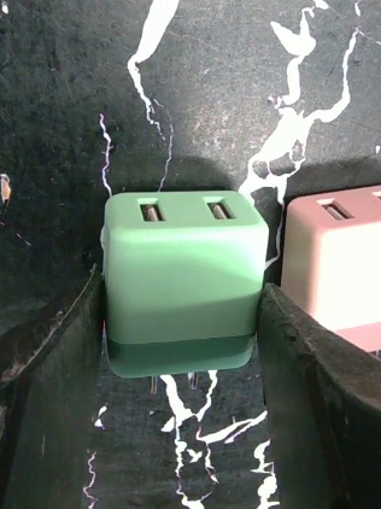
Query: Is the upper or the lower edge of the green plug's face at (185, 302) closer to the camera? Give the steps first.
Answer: Normal (right, down, forward): x=0.21, y=0.35, z=-0.91
Result: the upper edge
